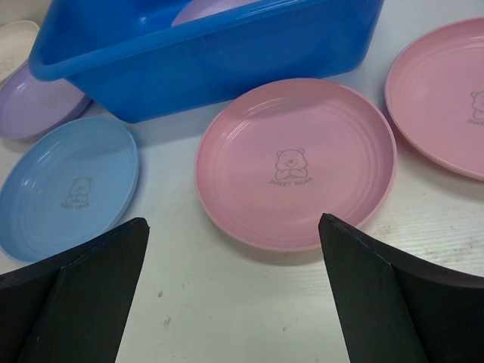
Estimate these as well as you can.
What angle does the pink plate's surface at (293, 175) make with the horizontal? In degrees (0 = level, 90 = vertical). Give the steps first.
Normal (right, down, forward): [-0.25, -0.45, -0.86]
Up: [-0.24, -0.45, -0.86]
Result: 0 degrees
